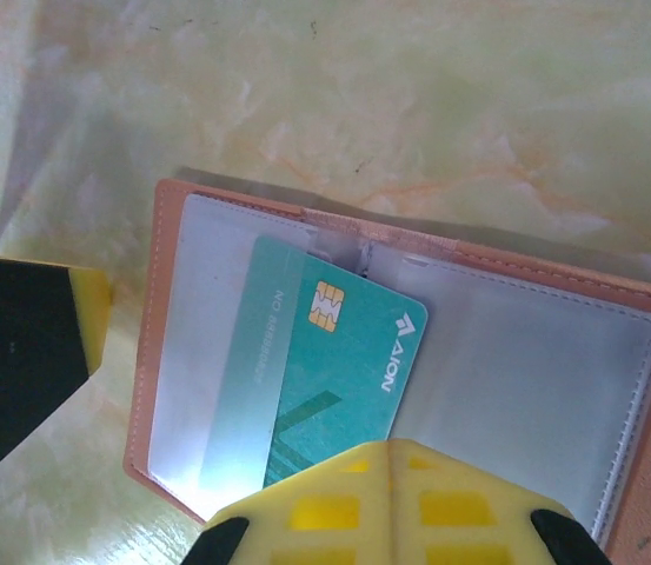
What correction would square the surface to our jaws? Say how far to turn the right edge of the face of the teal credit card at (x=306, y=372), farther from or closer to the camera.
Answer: turn it 27° farther from the camera
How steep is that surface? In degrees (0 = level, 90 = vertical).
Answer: 1°
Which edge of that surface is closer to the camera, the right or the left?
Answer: the right edge
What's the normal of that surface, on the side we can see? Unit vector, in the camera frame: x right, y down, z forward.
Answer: x=-0.57, y=0.01, z=-0.82
